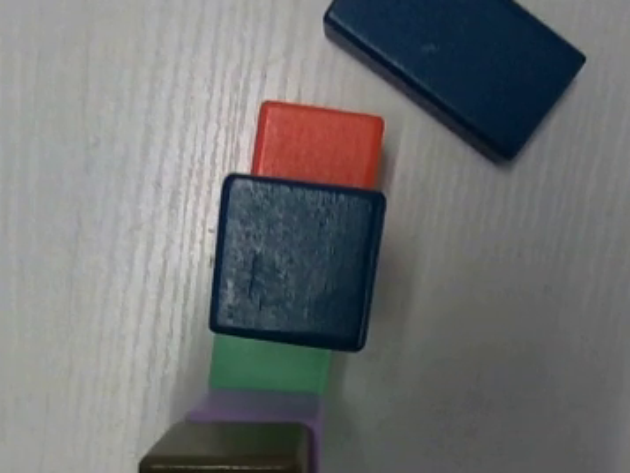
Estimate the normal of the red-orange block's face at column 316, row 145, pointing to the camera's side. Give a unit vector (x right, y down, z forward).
[-0.03, -0.06, -1.00]

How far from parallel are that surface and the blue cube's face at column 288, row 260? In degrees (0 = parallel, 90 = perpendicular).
1°.

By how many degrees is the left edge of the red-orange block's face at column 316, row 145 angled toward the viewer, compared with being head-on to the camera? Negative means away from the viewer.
-2

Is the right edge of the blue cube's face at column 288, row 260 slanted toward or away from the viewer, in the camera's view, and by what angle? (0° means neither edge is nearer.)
4° toward the viewer.

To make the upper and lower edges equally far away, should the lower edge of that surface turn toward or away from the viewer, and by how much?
Turn it 1° away from the viewer.

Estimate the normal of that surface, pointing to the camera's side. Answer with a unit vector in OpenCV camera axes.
[-0.03, -0.04, -1.00]

